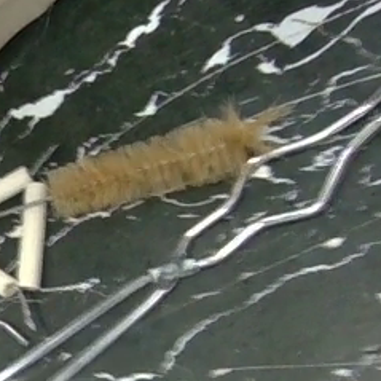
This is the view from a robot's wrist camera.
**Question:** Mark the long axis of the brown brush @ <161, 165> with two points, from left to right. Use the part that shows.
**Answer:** <51, 201> and <291, 123>

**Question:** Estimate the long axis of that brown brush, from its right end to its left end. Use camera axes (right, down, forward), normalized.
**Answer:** (-0.95, 0.30, 0.09)

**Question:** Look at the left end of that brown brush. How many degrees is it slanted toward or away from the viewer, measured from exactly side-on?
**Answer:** away by 6 deg

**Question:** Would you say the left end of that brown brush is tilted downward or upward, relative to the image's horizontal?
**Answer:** down

